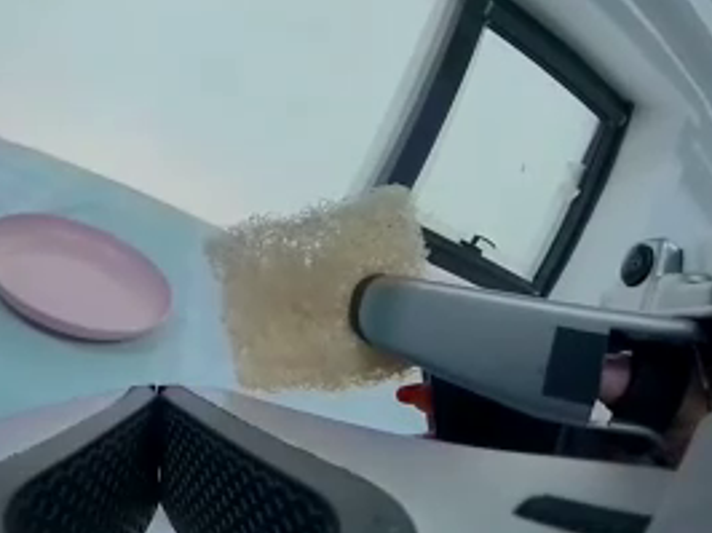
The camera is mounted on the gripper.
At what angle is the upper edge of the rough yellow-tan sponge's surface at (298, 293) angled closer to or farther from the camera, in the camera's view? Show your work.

Normal (right, down, forward): [-0.04, 0.04, -1.00]
Result: 6° closer

